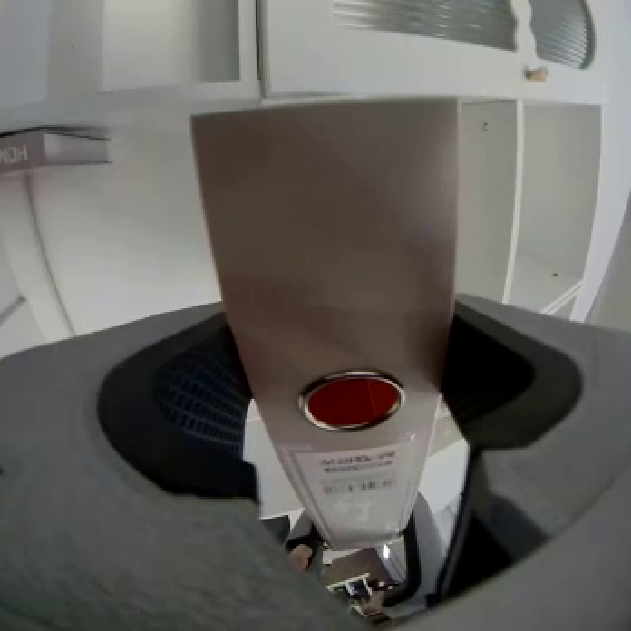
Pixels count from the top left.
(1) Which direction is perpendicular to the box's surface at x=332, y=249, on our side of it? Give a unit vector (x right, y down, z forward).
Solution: (-0.04, 0.62, -0.79)
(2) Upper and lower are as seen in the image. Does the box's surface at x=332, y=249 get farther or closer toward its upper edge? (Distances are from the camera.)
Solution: closer
